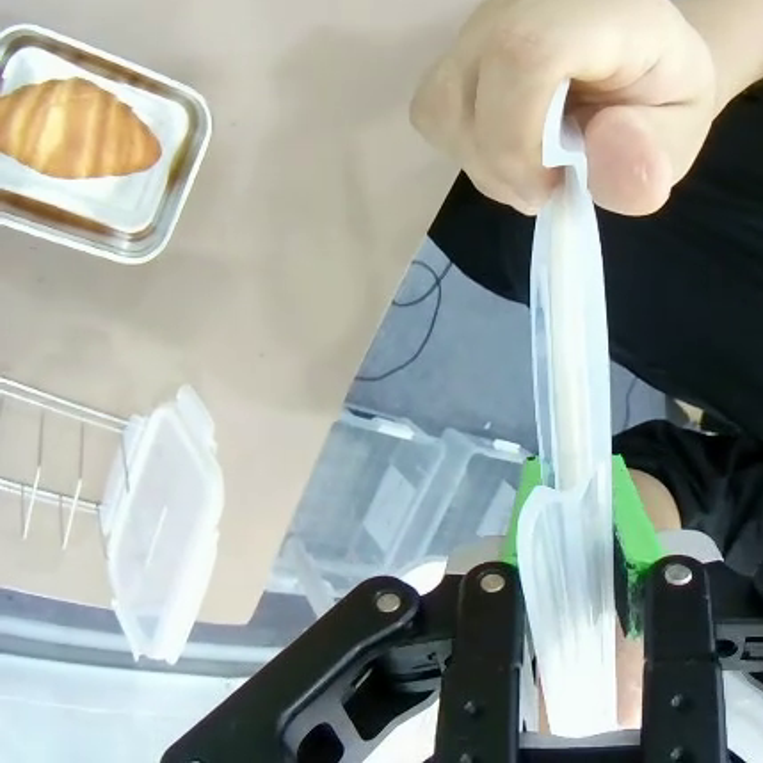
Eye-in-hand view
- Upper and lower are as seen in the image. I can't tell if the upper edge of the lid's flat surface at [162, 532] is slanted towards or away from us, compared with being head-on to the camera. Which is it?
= Away
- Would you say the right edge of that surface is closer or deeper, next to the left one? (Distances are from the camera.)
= Closer
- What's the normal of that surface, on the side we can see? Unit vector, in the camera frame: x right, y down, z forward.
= x=-0.71, y=-0.23, z=-0.66
